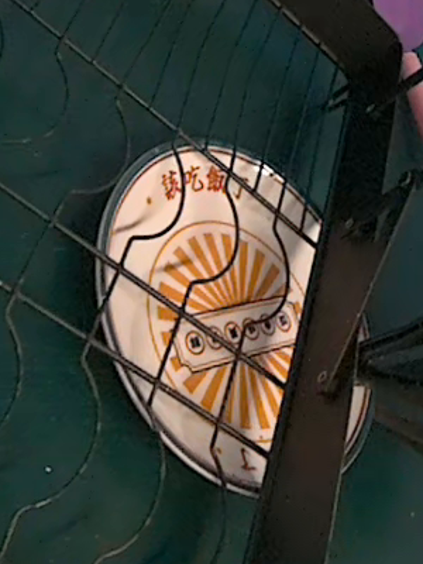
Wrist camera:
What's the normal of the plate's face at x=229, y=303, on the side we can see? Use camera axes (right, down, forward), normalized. x=0.61, y=-0.36, z=-0.71
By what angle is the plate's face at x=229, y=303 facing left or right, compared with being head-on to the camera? 41 degrees right.
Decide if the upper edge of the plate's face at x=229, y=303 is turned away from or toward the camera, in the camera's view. Away.
